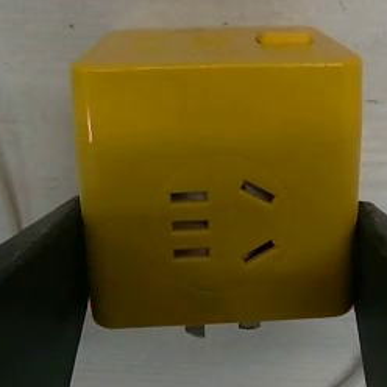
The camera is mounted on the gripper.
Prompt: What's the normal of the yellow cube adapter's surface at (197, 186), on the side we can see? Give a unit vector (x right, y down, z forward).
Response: x=0.00, y=0.35, z=-0.94

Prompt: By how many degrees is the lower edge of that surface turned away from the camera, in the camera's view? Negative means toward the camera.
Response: 20

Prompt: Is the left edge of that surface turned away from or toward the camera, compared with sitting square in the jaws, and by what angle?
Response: Toward the camera by 5°.

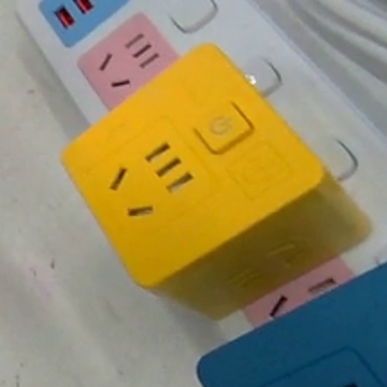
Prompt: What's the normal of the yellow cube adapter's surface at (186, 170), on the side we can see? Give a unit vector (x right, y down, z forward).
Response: x=-0.34, y=-0.29, z=-0.89

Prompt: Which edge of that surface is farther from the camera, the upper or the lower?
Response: The upper edge.

